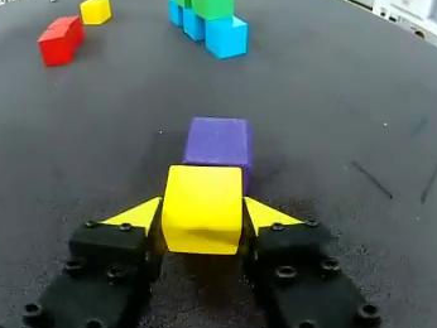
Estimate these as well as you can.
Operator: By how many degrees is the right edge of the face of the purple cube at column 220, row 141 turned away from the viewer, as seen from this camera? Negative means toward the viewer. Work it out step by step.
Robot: Normal (right, down, forward): x=0.03, y=-0.61, z=-0.79
Result: 2
